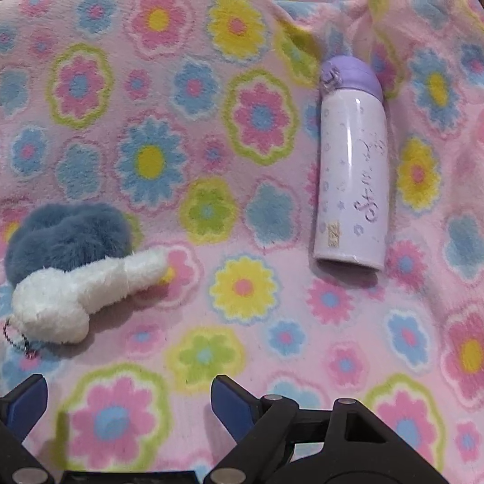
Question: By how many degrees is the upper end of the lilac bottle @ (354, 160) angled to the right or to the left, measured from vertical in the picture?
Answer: to the right by 1°

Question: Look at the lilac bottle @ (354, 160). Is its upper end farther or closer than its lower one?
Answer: farther

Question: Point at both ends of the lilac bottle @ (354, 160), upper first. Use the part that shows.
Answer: (348, 56) and (345, 264)

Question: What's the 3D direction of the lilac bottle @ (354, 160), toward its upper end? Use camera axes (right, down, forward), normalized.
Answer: (0.18, -0.98, 0.13)

